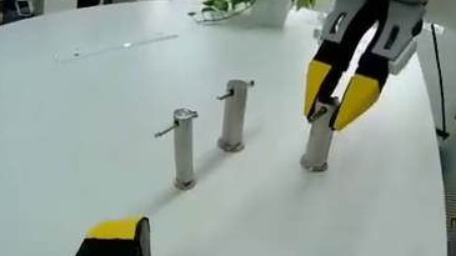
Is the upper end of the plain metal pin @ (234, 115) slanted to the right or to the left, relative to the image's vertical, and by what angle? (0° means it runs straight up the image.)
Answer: to the right by 4°
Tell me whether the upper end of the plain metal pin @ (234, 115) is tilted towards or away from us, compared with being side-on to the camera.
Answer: towards us
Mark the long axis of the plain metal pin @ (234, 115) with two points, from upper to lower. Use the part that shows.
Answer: (237, 78) and (231, 152)
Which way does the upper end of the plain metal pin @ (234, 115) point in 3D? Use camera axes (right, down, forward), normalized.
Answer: [0.05, -0.83, -0.56]
